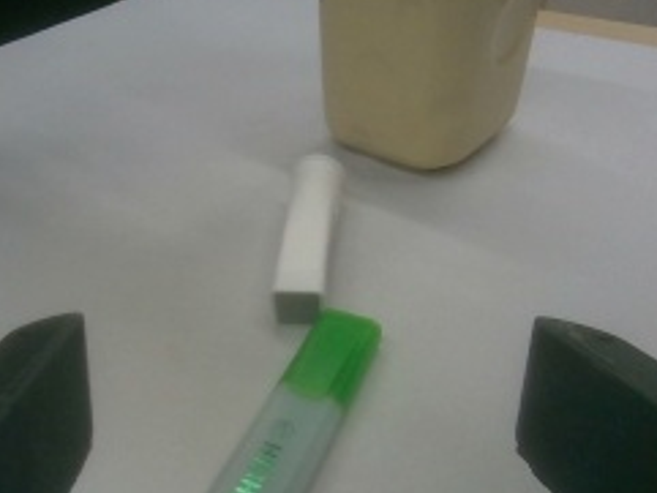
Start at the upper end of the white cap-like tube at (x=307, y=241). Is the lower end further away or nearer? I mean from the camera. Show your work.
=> Ends: lower (x=291, y=324); upper (x=323, y=155)
Axis, upper to lower (right, down, forward): x=-0.09, y=0.66, z=-0.75
Result: nearer
